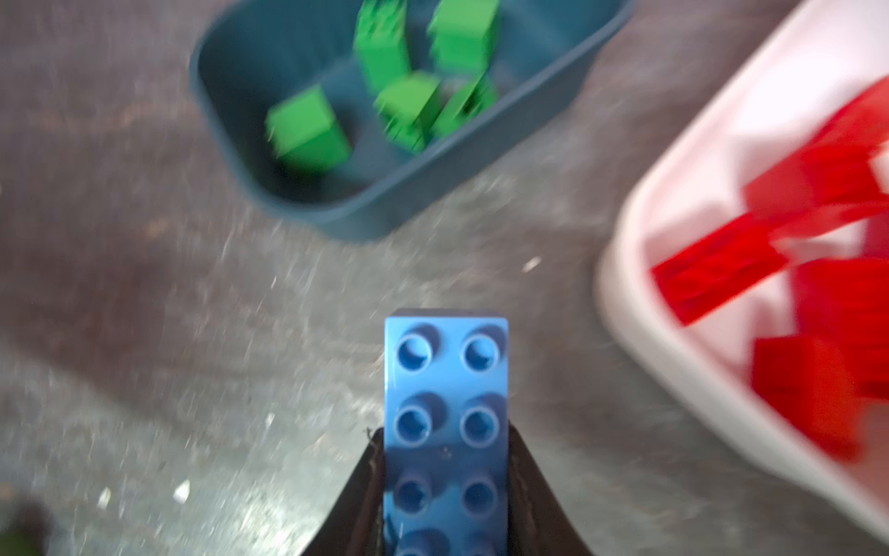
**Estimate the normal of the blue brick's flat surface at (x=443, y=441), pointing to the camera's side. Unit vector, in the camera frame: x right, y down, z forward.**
[0.03, -0.07, -1.00]

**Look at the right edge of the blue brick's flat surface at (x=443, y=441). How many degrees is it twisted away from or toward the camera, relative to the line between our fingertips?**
0°

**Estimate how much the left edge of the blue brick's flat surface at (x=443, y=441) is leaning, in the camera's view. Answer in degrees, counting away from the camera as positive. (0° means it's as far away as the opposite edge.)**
-2

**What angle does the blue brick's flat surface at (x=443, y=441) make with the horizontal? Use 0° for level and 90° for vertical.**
13°

